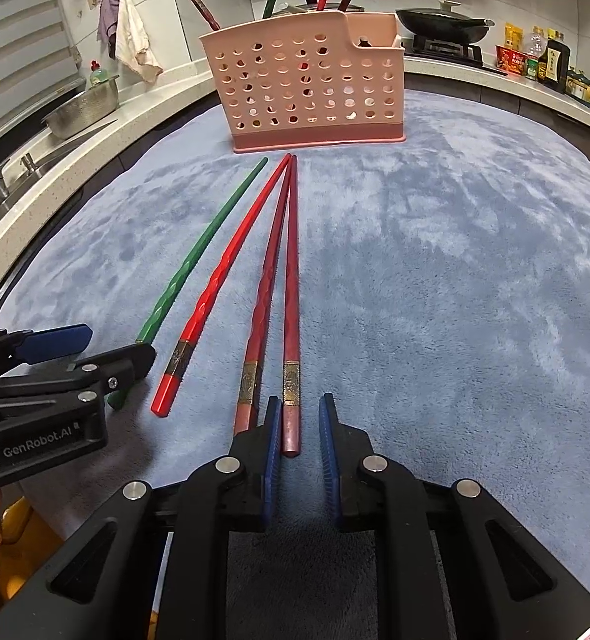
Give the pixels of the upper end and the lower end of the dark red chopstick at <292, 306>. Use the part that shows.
<294, 155> and <291, 457>
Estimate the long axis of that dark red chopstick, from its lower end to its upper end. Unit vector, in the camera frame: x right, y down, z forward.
x=0.00, y=-0.80, z=0.60
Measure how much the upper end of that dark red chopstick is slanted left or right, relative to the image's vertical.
0 degrees.
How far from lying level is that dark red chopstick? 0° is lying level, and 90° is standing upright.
1 degree.
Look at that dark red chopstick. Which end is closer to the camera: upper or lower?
The lower end.
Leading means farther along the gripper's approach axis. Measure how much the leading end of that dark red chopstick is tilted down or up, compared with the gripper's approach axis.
41 degrees up.
